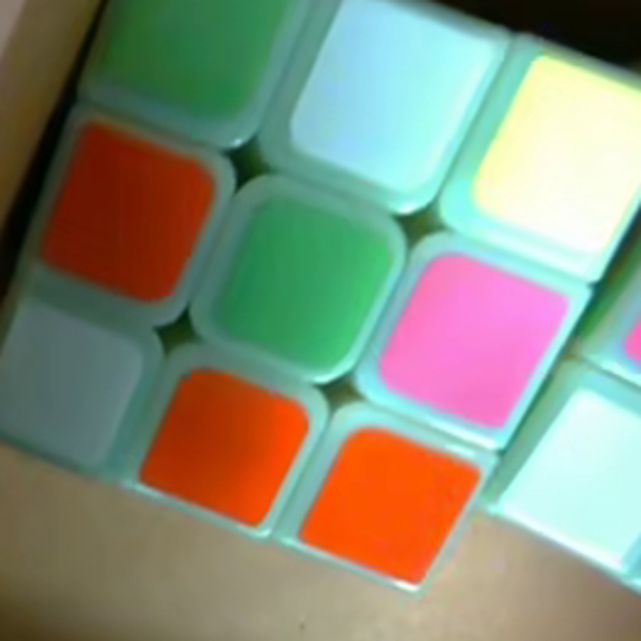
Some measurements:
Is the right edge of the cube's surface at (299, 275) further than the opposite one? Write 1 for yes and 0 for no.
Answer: 1
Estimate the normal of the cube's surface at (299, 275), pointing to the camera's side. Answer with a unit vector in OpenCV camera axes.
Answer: x=0.23, y=0.11, z=-0.97
